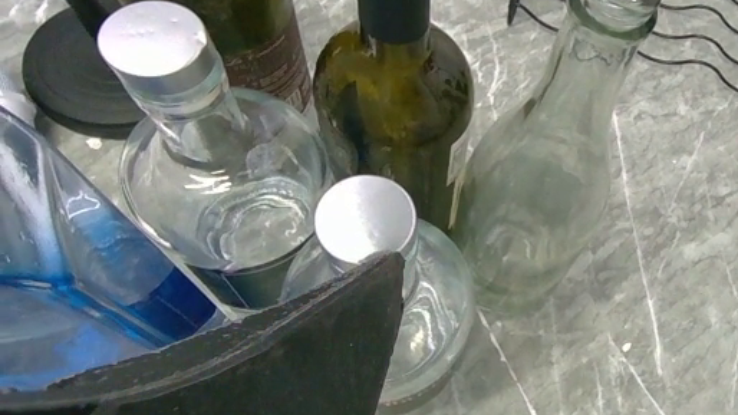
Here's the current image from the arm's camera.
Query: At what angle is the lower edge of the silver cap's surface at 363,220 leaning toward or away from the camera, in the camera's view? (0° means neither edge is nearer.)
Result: 21 deg toward.
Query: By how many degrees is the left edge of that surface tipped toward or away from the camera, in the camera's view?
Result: 5 deg away.
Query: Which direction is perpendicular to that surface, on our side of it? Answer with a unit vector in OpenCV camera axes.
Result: (-0.07, -0.38, -0.92)
